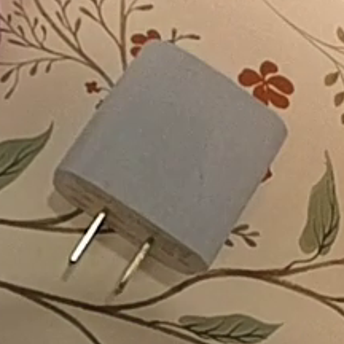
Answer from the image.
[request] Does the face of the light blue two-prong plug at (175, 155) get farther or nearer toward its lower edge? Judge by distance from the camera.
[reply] Nearer
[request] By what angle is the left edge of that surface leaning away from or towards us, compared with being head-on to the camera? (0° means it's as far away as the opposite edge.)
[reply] Towards by 16°
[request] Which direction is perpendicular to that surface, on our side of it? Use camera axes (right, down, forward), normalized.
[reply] x=0.26, y=-0.29, z=-0.92
